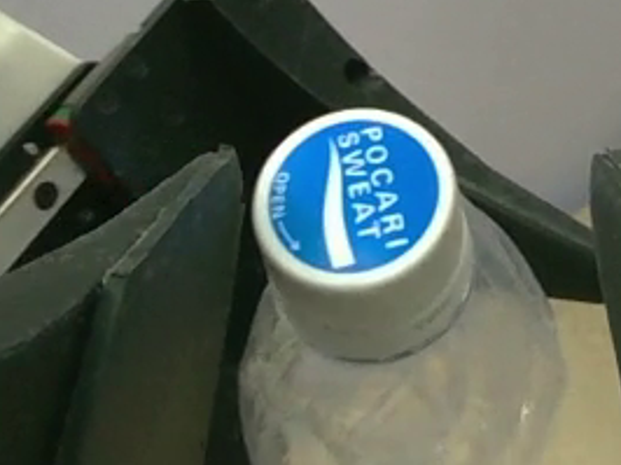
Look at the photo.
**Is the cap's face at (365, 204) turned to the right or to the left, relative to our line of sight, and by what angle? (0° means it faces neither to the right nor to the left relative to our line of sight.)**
left by 12 degrees

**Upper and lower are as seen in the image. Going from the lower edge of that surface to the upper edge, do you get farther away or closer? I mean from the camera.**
farther away

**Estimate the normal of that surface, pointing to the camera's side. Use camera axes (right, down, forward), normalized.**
(-0.22, -0.47, -0.85)

